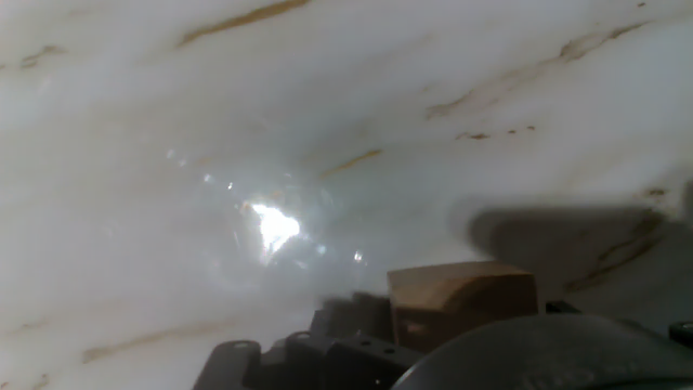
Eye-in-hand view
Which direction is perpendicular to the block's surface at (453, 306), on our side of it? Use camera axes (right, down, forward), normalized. [0.15, -0.24, -0.96]
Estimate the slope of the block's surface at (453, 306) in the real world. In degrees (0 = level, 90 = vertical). 15°
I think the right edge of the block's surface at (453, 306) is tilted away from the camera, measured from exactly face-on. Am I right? yes
